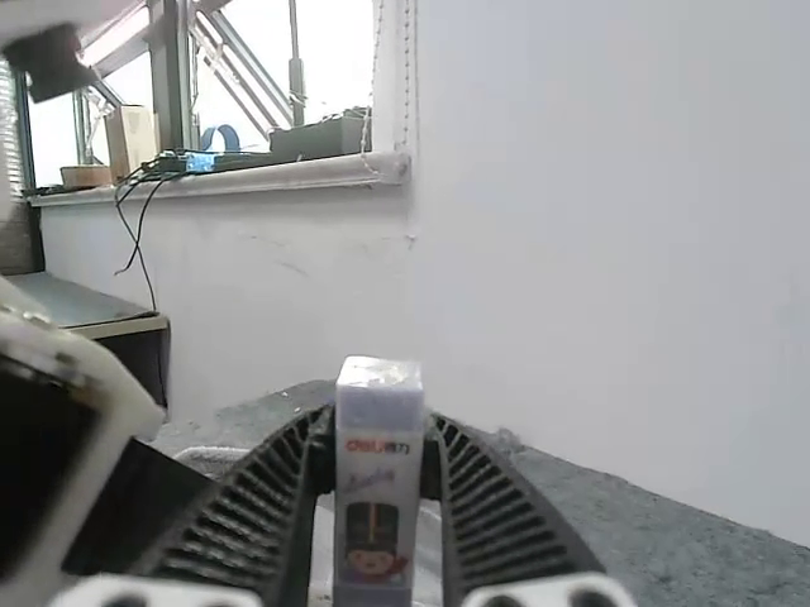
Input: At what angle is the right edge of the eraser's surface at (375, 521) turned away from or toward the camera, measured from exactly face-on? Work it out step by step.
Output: Normal (right, down, forward): (0.00, 0.31, -0.95)
Result: 3° toward
